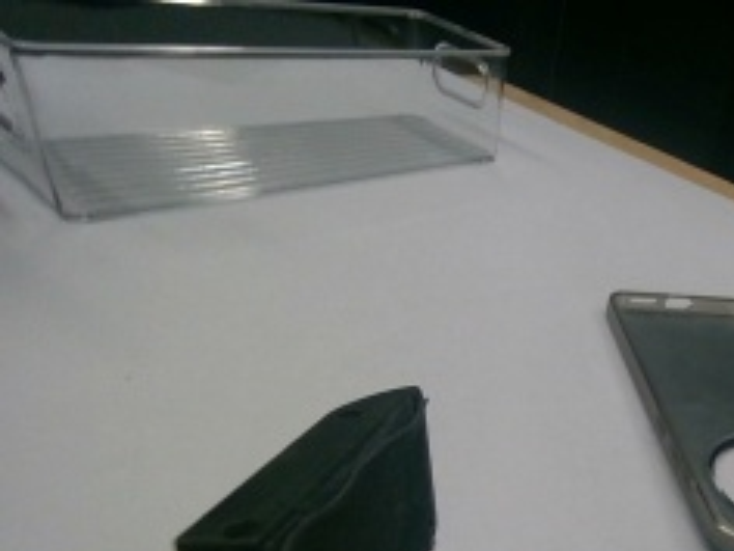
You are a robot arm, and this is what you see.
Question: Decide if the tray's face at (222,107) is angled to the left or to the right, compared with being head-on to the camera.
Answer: right

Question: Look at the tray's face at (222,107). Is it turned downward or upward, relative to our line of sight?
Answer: down

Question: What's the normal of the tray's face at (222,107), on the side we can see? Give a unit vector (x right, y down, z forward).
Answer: (0.58, 0.61, -0.54)

